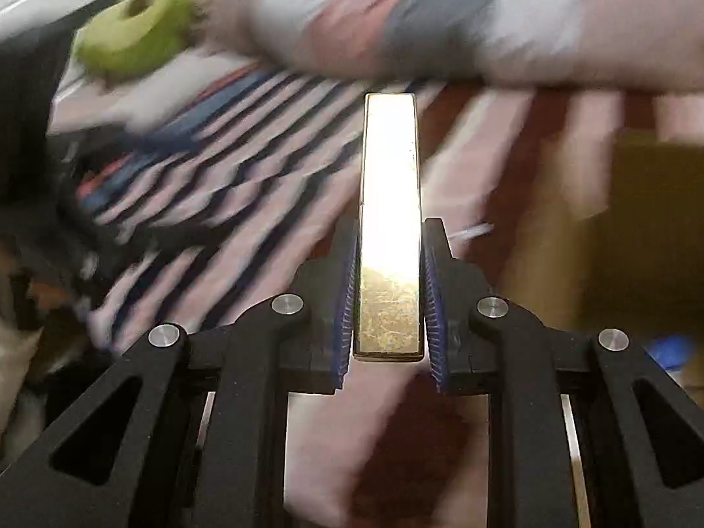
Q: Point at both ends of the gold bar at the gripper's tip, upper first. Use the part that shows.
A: (392, 94) and (387, 361)
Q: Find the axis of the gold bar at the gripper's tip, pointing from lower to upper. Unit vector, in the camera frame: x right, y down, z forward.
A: x=0.07, y=-0.93, z=0.35
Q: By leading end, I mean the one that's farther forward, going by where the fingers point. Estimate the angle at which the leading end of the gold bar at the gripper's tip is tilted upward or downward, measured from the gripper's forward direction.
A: upward by 35 degrees
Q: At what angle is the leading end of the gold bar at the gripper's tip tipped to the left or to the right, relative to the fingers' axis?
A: to the right by 2 degrees
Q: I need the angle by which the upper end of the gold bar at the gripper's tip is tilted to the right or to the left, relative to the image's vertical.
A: to the right by 1 degree
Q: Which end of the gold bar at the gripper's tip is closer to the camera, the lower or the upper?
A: the lower end
